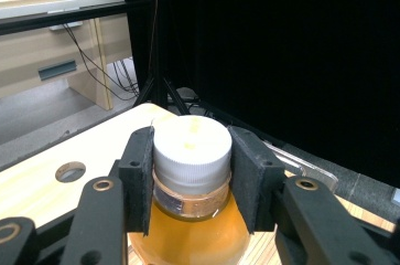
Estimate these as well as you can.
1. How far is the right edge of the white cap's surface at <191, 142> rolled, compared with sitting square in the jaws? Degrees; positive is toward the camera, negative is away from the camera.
-1
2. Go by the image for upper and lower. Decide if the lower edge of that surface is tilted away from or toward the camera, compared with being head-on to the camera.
Toward the camera.
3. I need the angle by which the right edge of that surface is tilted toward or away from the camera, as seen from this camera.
7 degrees away from the camera.
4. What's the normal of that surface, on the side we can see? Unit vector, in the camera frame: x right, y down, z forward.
[0.09, -0.81, -0.58]
